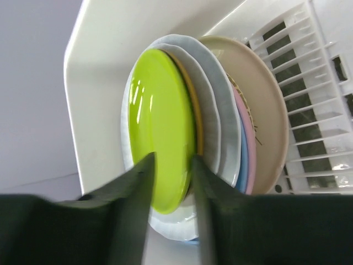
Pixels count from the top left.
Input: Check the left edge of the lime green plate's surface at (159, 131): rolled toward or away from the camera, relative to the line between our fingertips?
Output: away from the camera
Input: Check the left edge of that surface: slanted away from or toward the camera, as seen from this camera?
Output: away from the camera
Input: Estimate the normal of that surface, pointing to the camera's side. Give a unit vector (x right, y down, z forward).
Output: x=-0.84, y=0.07, z=-0.54
